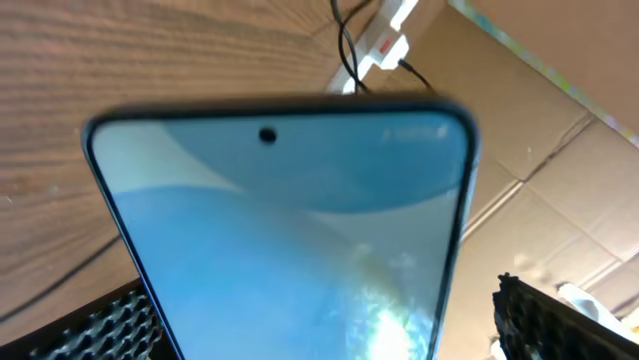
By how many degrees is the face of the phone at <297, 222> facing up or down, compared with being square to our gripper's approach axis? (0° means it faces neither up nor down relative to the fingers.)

4° down

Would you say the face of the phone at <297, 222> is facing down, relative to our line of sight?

yes

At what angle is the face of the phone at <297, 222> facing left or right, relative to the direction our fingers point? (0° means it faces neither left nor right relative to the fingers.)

2° left

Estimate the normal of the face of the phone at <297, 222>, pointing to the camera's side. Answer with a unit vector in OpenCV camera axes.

x=-0.04, y=0.50, z=-0.87

